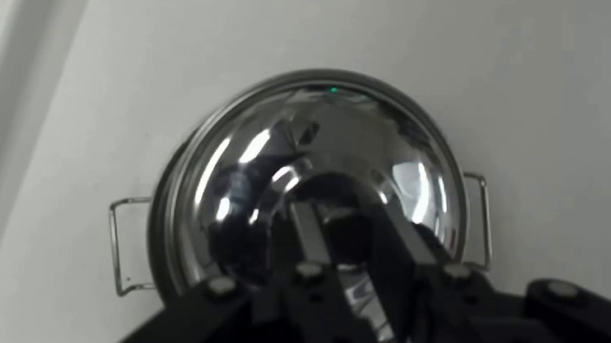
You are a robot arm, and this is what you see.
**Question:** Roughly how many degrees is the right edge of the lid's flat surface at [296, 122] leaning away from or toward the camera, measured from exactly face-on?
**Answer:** 10 degrees away

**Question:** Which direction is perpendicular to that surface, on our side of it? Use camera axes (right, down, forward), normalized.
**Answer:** [0.19, -0.05, -0.98]

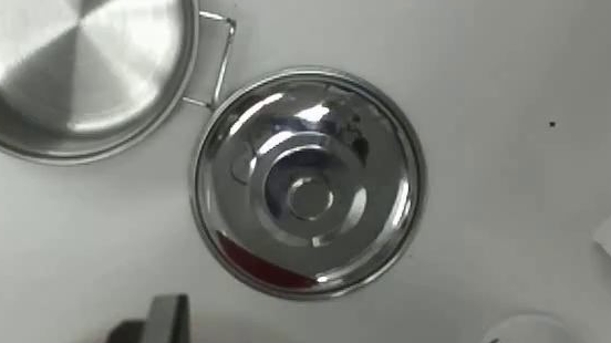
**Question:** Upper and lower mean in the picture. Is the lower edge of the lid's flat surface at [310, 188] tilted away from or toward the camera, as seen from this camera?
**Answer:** Away

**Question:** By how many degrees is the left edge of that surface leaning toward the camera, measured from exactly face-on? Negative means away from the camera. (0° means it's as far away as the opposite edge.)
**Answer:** 3

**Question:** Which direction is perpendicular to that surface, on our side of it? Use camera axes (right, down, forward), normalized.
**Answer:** [0.04, 0.13, -0.99]

